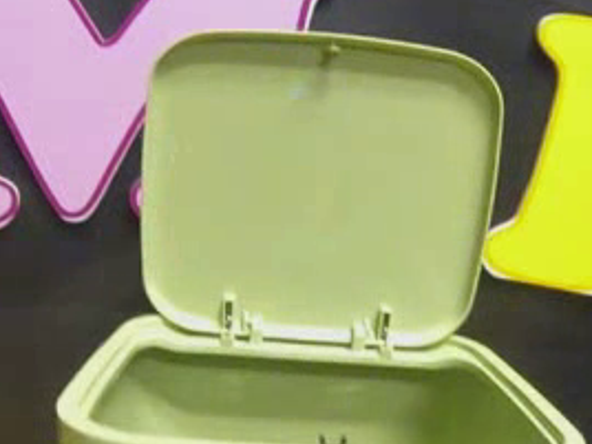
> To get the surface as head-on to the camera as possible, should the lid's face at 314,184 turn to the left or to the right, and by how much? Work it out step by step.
Normal (right, down, forward): (0.05, 0.11, -0.99)
Result: Turn it to the left by 5 degrees
